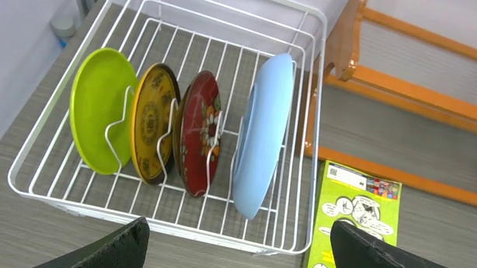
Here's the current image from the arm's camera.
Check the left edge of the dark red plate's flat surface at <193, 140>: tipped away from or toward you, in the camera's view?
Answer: Toward me
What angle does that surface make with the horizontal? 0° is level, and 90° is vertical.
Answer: 67 degrees
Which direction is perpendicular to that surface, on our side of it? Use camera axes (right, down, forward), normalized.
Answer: (0.95, 0.07, -0.29)
